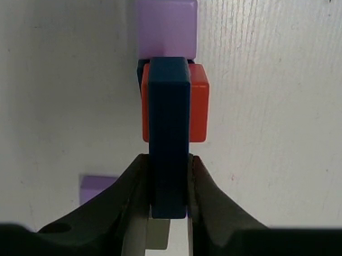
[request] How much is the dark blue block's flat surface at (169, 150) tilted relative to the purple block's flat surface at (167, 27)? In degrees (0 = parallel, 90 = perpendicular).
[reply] 1°.
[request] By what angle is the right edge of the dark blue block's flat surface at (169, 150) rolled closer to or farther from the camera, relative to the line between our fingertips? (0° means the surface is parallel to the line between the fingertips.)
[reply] Farther by 3°.
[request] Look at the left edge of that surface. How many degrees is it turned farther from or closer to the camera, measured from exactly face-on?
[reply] Closer by 1°.
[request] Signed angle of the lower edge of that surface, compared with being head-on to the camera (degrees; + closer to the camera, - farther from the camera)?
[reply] -31
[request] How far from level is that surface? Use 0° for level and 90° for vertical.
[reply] 1°.
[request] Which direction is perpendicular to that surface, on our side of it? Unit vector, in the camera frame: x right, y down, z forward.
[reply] (0.01, 0.47, -0.88)
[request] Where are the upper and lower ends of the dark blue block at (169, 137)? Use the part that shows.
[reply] (167, 57) and (170, 218)
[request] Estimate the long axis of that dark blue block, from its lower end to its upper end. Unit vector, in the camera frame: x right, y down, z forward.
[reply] (-0.02, -0.89, -0.45)
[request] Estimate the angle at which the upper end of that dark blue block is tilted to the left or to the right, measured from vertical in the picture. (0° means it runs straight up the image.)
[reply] Left by 1°.
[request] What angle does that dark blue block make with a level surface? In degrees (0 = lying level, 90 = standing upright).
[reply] 0°.
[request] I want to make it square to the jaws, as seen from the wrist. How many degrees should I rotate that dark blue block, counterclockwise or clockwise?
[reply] 0°.
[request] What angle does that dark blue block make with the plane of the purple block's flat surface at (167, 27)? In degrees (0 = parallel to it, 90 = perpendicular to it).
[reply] 0°.
